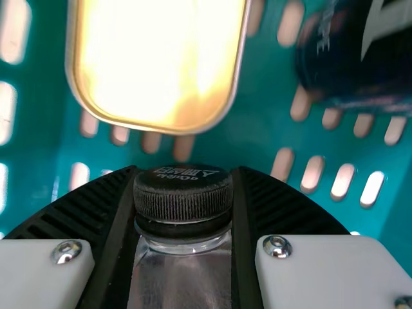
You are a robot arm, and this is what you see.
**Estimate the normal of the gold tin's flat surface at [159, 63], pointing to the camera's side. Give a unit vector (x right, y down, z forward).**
[0.02, 0.19, -0.98]

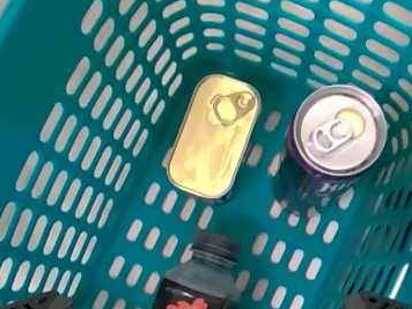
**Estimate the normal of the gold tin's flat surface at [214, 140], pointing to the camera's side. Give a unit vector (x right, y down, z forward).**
[-0.06, -0.29, -0.96]

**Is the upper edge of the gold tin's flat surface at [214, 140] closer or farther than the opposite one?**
Farther.

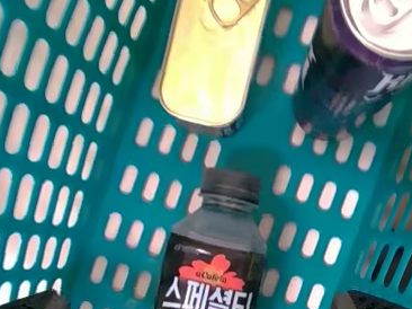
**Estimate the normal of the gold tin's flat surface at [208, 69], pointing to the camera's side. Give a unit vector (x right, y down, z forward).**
[-0.06, -0.18, -0.98]

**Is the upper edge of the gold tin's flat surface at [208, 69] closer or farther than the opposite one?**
Farther.

